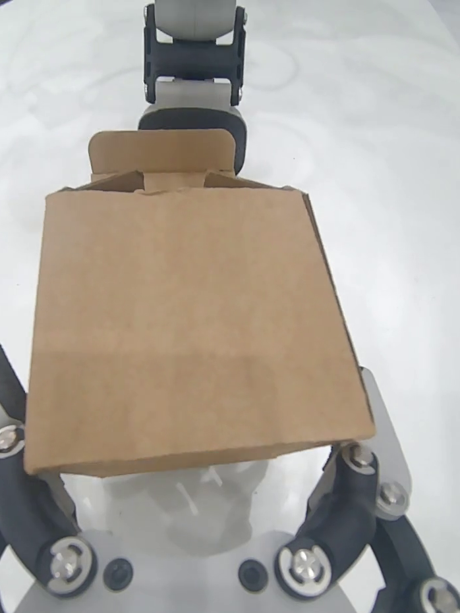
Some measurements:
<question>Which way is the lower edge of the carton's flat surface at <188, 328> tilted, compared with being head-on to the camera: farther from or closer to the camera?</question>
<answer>closer</answer>
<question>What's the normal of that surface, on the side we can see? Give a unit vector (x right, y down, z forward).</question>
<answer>x=0.17, y=-0.51, z=-0.84</answer>
